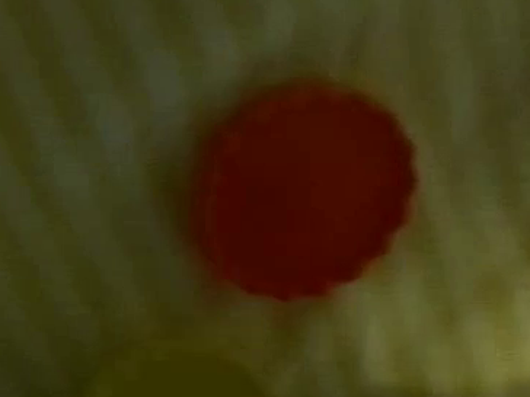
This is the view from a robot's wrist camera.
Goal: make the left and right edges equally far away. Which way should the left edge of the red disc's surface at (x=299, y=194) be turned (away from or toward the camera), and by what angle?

turn it away from the camera by 22 degrees

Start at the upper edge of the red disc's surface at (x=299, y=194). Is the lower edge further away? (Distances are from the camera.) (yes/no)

yes

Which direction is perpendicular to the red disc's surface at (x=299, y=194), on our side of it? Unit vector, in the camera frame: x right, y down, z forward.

(0.34, 0.23, -0.91)

